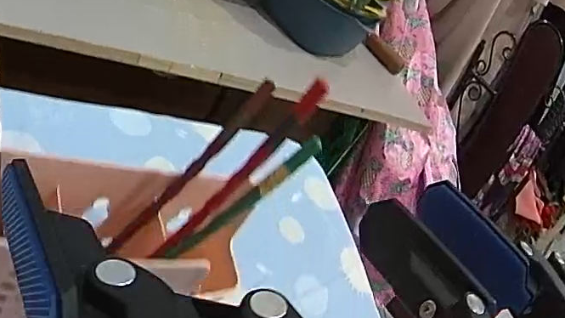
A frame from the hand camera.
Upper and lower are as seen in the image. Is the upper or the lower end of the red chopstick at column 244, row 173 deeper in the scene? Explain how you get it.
Ends: lower column 155, row 257; upper column 324, row 81
Axis, upper to lower (right, down, forward): x=-0.67, y=0.65, z=0.36
Result: Lower
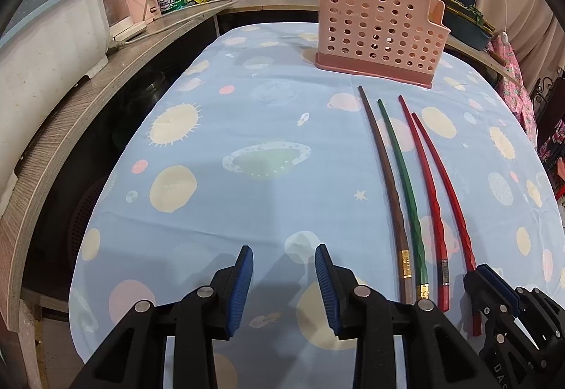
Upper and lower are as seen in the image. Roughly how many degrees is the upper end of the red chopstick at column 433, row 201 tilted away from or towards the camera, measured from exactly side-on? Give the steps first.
Ends: upper column 399, row 95; lower column 443, row 312
Axis, lower to upper (right, down, forward): x=0.13, y=-0.86, z=0.48
Result: 33° away
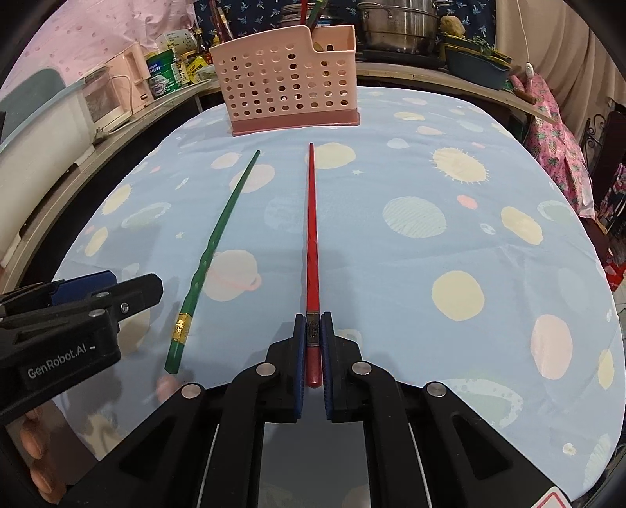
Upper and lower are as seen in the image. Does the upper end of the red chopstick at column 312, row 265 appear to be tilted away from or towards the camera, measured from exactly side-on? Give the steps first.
Ends: upper column 311, row 142; lower column 313, row 388
Axis, lower to upper (right, down, forward): x=-0.01, y=-0.75, z=0.66
Result: Away
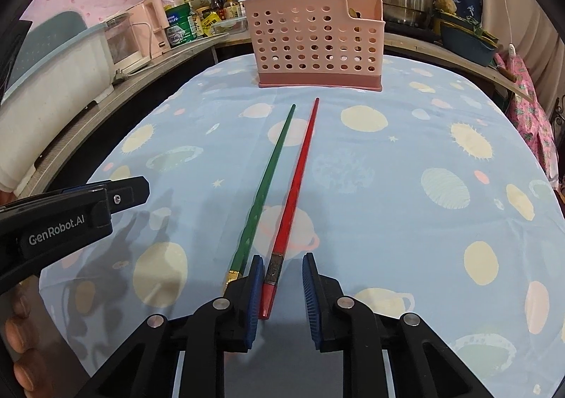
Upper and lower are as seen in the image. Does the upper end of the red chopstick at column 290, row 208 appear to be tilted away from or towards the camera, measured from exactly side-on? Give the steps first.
Ends: upper column 317, row 97; lower column 261, row 319
Axis, lower to upper (right, down, forward): x=0.22, y=-0.77, z=0.60
Result: Away
